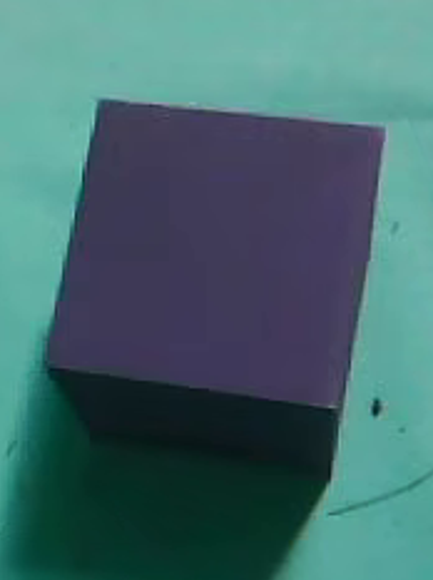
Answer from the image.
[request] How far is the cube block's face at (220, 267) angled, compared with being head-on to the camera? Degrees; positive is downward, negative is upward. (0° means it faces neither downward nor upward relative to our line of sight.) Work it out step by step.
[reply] Normal (right, down, forward): (-0.08, -0.42, -0.90)
Result: -26
